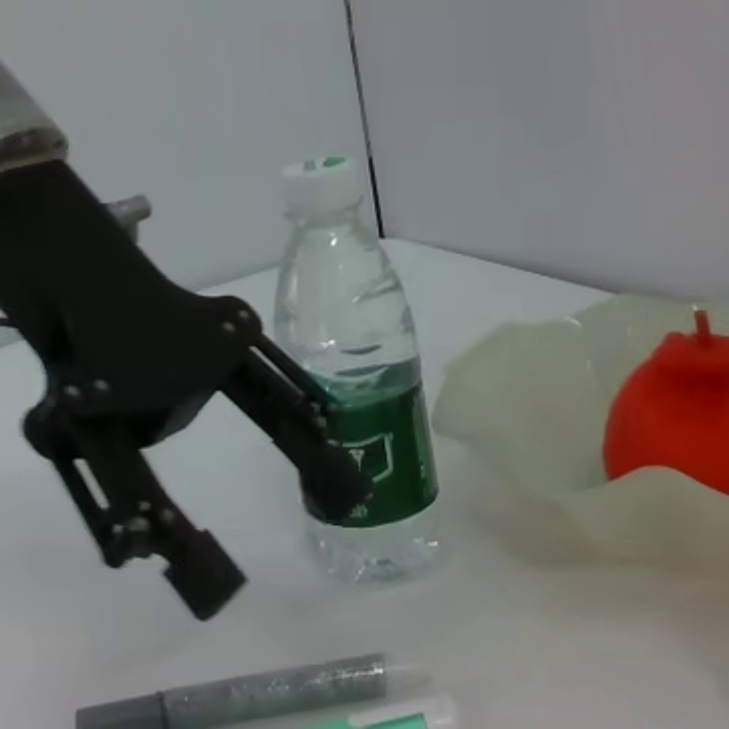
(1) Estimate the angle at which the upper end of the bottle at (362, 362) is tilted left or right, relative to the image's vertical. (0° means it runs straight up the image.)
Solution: left by 15°
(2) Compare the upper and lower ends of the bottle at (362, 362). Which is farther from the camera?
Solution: lower
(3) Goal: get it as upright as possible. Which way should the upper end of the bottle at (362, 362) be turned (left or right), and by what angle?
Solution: turn it right by 6°
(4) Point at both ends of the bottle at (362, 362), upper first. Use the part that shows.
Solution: (307, 161) and (420, 574)
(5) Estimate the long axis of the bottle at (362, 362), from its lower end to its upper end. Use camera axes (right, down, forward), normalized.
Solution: (-0.25, -0.94, -0.22)
